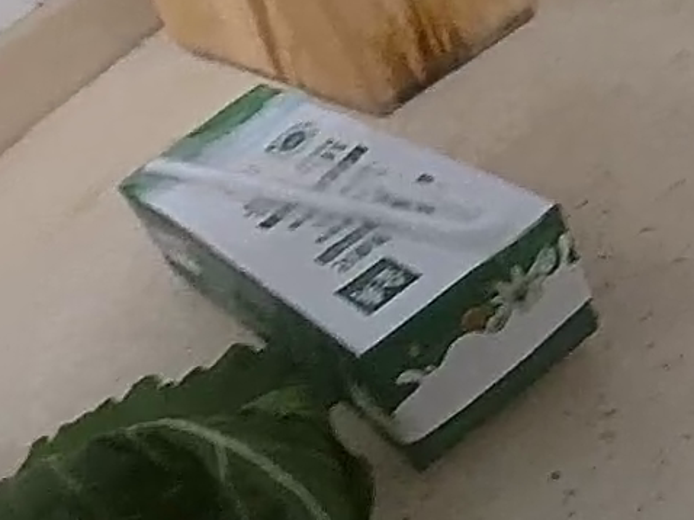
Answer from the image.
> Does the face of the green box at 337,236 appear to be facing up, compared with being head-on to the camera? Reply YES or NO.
YES
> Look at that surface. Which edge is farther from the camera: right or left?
the left edge
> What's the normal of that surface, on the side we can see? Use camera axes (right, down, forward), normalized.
[-0.39, -0.74, -0.54]
